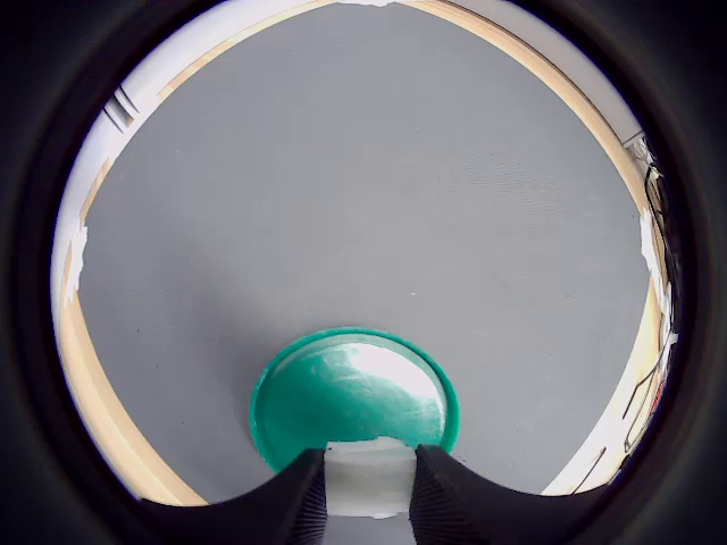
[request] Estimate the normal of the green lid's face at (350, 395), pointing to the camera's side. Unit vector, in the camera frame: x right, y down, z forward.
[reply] x=0.03, y=-0.13, z=-0.99
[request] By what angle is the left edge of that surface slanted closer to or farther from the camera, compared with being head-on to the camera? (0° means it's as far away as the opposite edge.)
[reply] 0°
